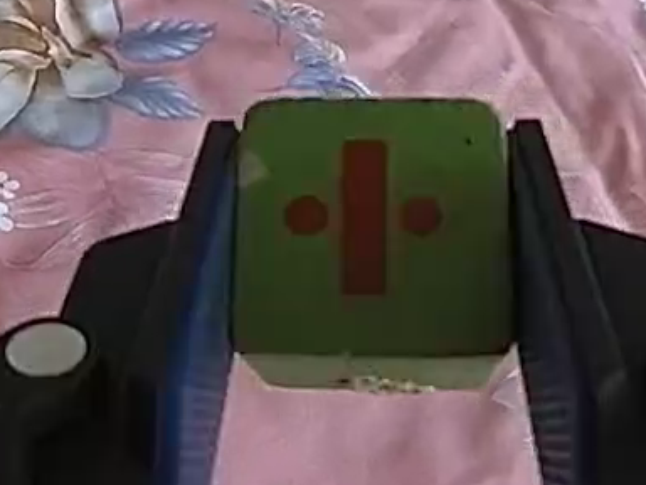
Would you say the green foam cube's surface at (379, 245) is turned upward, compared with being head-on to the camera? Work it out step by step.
Normal (right, down, forward): (-0.09, -0.19, -0.98)
Result: yes
